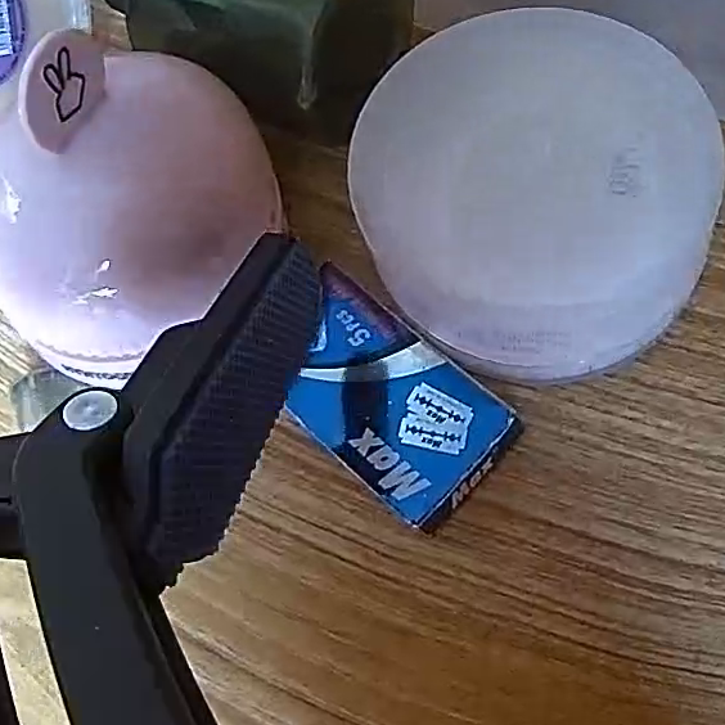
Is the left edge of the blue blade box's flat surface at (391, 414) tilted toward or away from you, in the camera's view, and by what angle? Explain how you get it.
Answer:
Normal (right, down, forward): x=-0.23, y=-0.31, z=-0.92
Result: Away by 12°
